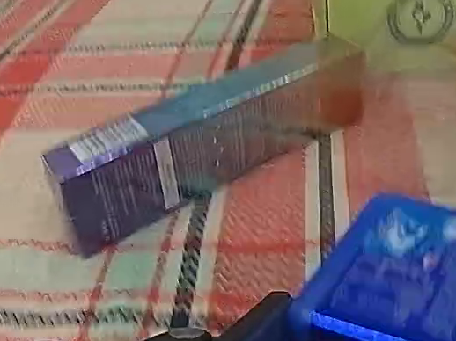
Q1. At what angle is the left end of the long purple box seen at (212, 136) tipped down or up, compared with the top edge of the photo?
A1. Down by 26 degrees.

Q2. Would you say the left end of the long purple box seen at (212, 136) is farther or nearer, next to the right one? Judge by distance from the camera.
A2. Nearer.

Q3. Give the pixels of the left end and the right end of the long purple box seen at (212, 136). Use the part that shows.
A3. (61, 214) and (367, 62)

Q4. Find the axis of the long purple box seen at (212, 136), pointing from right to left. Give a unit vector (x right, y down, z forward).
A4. (-0.81, 0.43, -0.39)

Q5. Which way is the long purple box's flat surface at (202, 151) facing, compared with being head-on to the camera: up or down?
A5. Down.

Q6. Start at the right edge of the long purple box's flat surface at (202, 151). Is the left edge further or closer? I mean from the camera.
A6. Closer.

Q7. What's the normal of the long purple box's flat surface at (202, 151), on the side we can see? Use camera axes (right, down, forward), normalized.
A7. (0.56, 0.42, -0.72)

